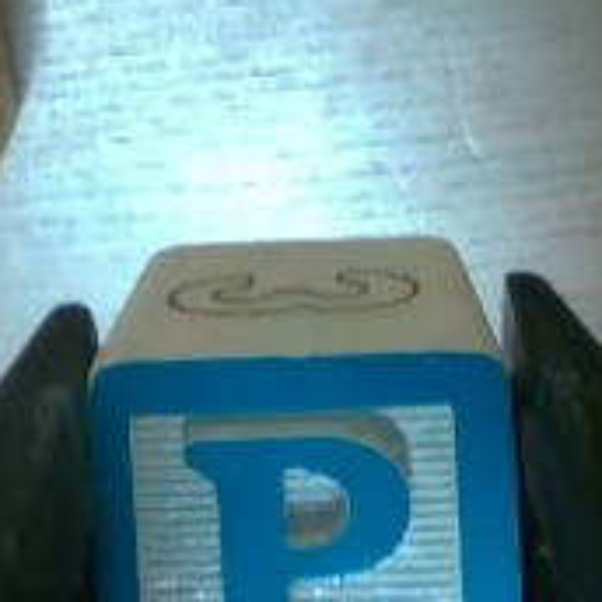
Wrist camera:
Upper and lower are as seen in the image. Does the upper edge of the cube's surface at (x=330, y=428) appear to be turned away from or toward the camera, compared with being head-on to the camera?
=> toward the camera
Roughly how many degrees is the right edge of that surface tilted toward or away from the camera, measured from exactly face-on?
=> 2 deg away from the camera
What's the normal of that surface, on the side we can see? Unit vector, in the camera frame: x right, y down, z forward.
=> [0.00, 0.32, -0.95]
